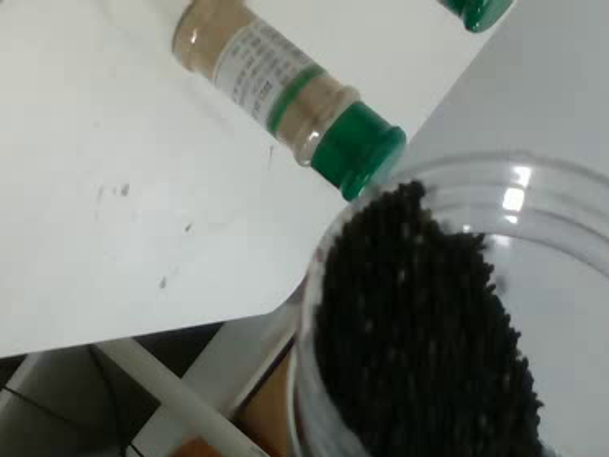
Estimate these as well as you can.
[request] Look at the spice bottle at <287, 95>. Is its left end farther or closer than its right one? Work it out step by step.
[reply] Ends: left <186, 9>; right <384, 176>
Axis, right to left (right, down, forward): x=-0.74, y=-0.63, z=0.23
Result: farther
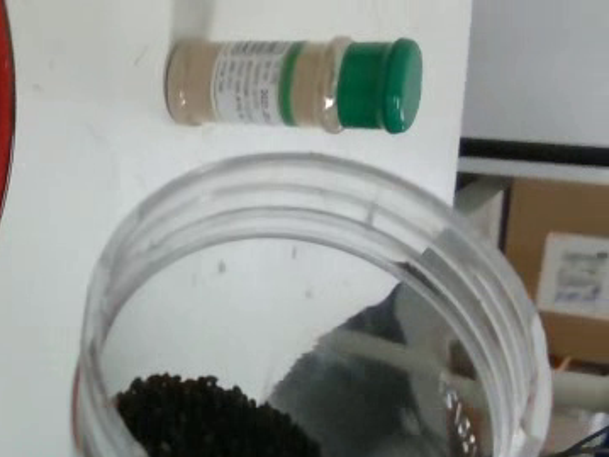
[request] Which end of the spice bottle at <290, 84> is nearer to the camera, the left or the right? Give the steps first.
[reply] Ends: left <166, 82>; right <421, 87>
Axis, right to left (right, down, forward): x=-0.92, y=-0.12, z=0.37
Result: right
